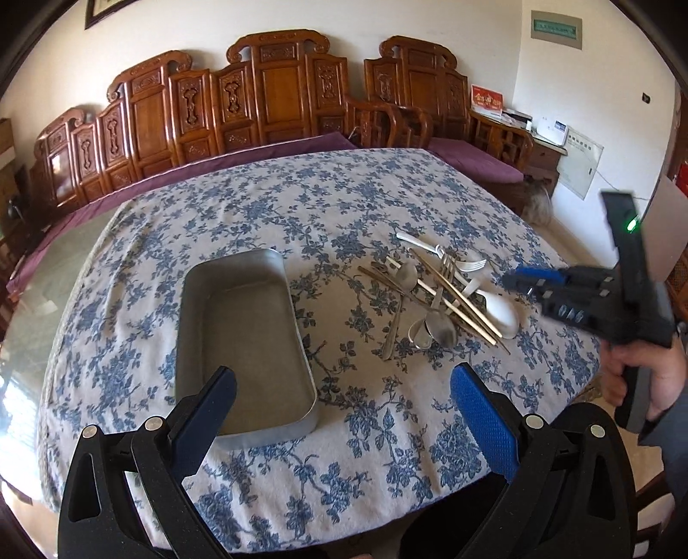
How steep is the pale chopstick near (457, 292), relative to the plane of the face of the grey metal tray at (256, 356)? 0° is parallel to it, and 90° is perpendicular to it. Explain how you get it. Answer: Ends: left (409, 249); right (501, 338)
Axis, right to left (right, down, forward): x=-0.36, y=-0.55, z=0.75
Other normal: x=0.03, y=-0.69, z=-0.72
Result: 10°
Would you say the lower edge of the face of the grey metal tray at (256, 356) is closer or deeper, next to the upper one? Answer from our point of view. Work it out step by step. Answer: Normal (right, down, forward): x=0.03, y=-0.69, z=-0.72
Result: closer
